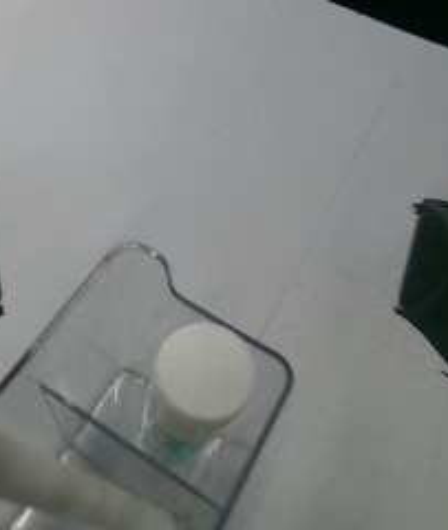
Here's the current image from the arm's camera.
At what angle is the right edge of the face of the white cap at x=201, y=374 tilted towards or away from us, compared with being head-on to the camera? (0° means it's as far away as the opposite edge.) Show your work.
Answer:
Normal (right, down, forward): x=0.17, y=-0.52, z=-0.83
Result: 8 degrees away
